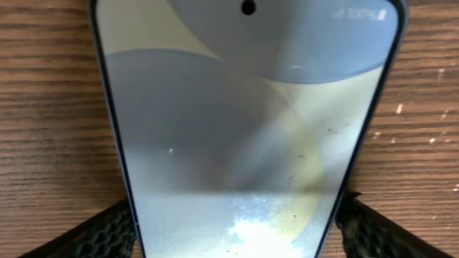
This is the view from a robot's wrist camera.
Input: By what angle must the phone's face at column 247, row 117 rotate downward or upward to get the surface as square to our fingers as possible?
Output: Turn it up by 2 deg
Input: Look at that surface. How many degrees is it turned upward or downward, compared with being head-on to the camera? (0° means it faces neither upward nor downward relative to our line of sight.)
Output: Down by 26 deg
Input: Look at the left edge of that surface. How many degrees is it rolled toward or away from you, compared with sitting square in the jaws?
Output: Toward by 1 deg
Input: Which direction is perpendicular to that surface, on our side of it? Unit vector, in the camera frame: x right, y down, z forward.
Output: x=0.00, y=0.47, z=-0.88
